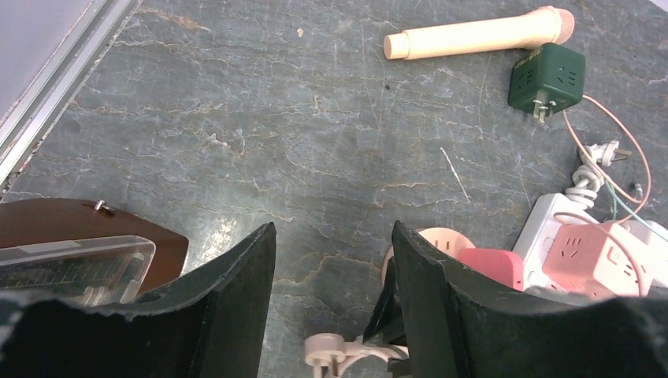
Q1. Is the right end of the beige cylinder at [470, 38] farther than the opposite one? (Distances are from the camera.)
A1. Yes

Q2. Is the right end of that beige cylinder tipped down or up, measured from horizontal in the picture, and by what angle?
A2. Up by 7 deg

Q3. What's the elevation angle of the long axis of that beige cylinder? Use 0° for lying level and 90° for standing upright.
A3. 4 deg

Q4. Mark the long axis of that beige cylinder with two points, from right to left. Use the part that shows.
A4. [573, 25] and [384, 48]

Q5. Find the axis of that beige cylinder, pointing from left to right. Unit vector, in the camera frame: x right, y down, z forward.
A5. [0.97, -0.19, 0.16]

